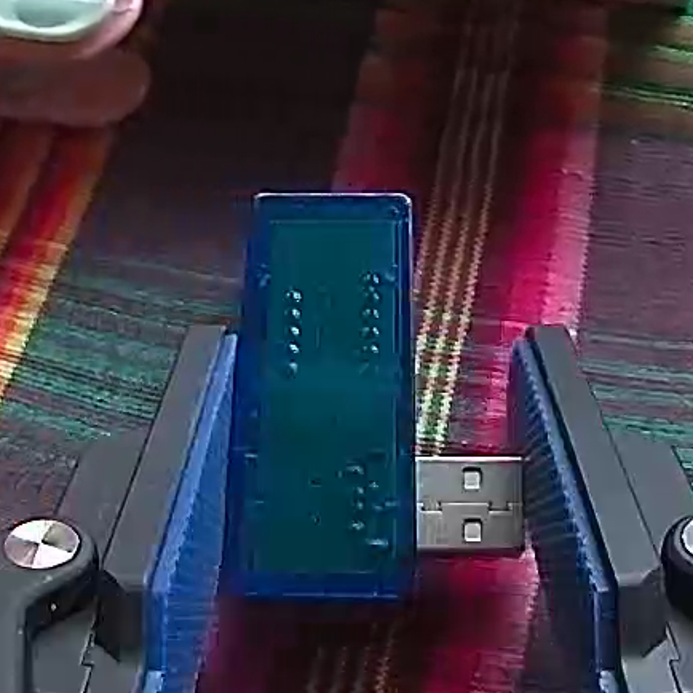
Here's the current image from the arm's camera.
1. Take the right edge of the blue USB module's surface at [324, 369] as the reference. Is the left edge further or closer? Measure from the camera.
Further
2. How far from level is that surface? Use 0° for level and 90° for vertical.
6 degrees
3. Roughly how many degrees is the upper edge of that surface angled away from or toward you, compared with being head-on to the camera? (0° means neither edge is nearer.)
21 degrees away from me
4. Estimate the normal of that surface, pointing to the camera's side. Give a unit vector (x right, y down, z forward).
[-0.12, -0.38, -0.92]
